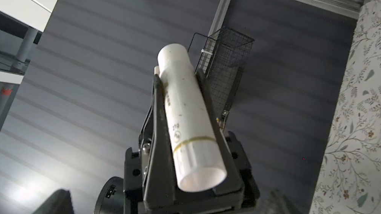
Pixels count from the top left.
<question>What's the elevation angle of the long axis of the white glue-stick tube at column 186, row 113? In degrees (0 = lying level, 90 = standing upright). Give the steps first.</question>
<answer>Ends: lower column 206, row 189; upper column 168, row 44
Axis, upper to lower (right, down, forward): [0.23, 0.78, -0.58]
Up: [-0.94, -0.35, 0.03]
Result: 30°</answer>
